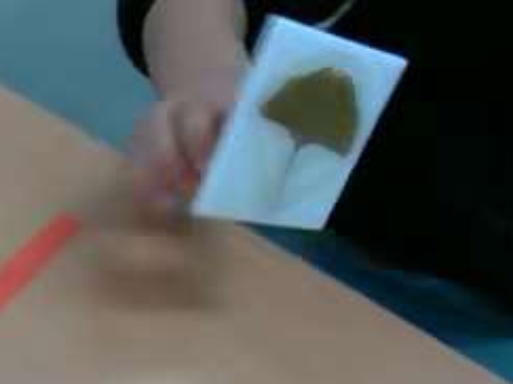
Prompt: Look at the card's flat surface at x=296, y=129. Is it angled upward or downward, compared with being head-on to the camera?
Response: Down

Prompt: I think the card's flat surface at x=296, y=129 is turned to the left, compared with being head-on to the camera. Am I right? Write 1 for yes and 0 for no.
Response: 0

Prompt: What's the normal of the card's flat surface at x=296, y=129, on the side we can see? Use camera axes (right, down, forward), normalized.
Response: [0.50, 0.37, -0.78]

